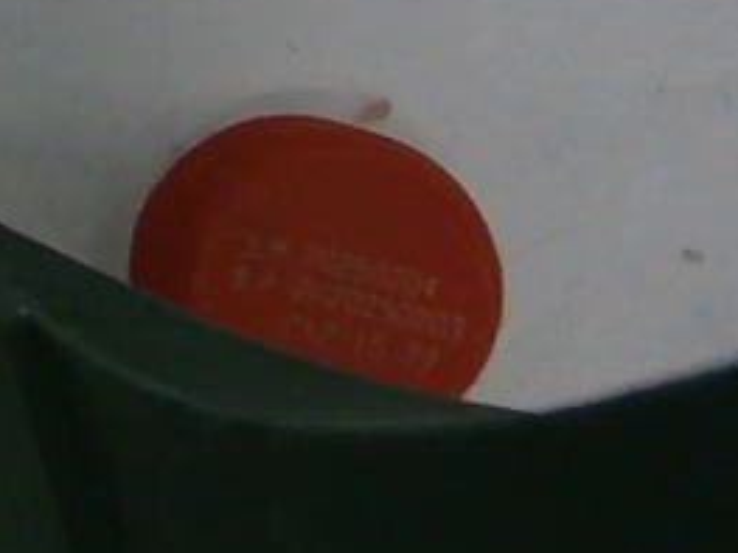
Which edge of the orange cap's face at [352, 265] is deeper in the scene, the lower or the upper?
Lower
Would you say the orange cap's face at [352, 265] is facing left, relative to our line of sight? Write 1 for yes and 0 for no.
0
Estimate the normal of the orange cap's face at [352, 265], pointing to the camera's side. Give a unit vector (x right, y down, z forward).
[0.45, 0.22, -0.87]
